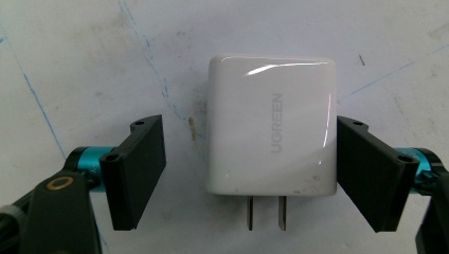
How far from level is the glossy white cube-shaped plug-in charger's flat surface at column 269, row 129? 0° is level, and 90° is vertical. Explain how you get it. Normal (right, down, forward): x=0.02, y=-0.05, z=-1.00
Up: x=0.04, y=-0.07, z=-1.00
Result: 1°
